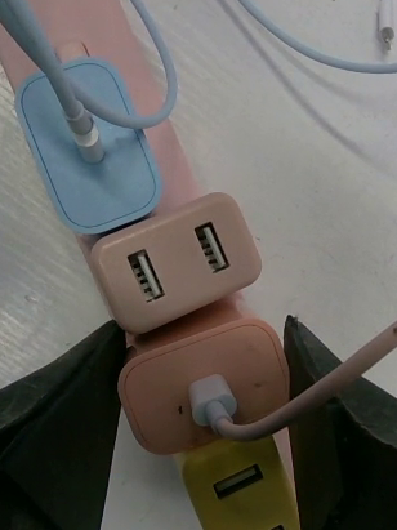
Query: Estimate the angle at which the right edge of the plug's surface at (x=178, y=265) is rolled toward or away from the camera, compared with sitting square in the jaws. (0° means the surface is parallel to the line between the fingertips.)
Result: 11 degrees away from the camera
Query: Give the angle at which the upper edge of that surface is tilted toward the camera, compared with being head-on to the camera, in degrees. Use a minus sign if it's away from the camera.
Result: 0
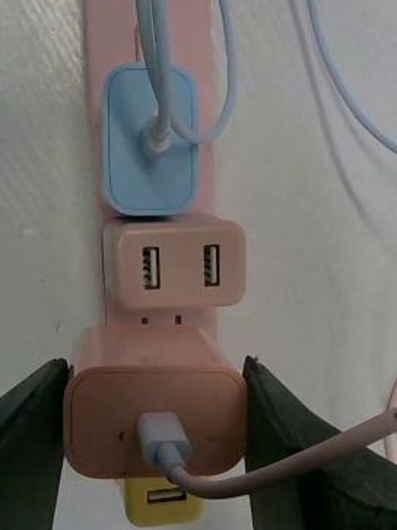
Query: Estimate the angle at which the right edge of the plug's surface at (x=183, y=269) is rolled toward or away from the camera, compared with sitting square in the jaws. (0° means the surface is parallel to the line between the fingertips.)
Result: 11 degrees away from the camera
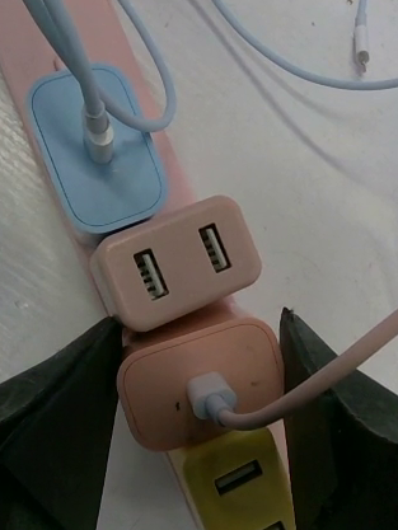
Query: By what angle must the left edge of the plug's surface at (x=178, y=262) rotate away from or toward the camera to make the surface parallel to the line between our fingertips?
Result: Turn it 17 degrees away from the camera
